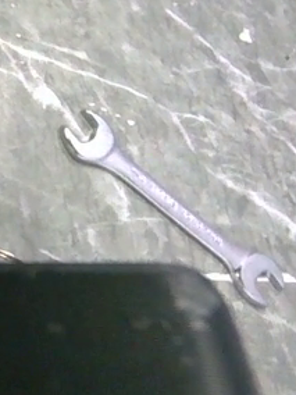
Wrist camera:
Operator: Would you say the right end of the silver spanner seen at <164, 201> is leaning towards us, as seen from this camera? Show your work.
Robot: Ends: right <276, 294>; left <68, 122>
Axis, left to right (right, down, forward): (0.70, 0.61, 0.36)
Result: no
